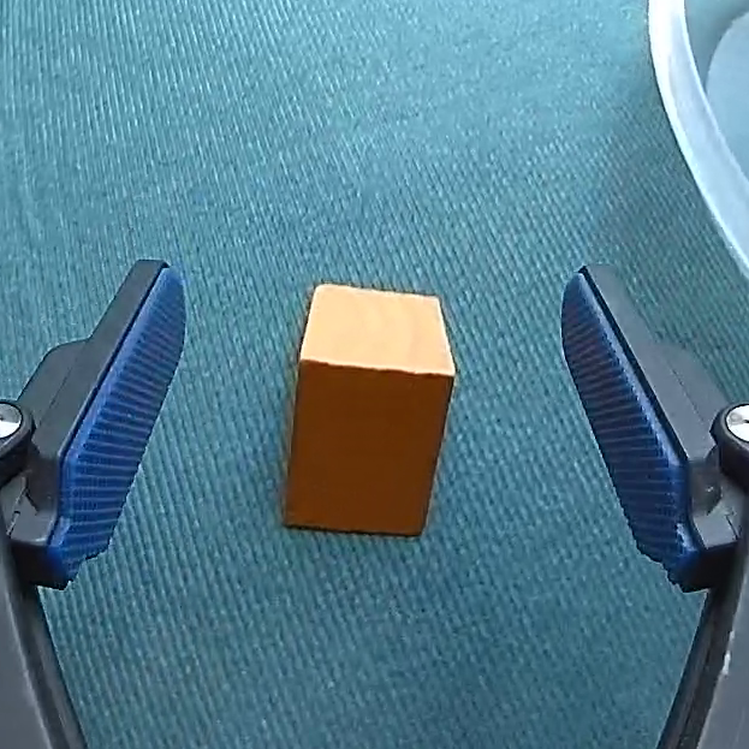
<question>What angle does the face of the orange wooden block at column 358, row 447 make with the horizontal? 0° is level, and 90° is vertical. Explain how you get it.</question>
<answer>Normal (right, down, forward): x=0.00, y=0.56, z=-0.83
Up: x=0.08, y=-0.30, z=-0.95
Result: 51°.</answer>
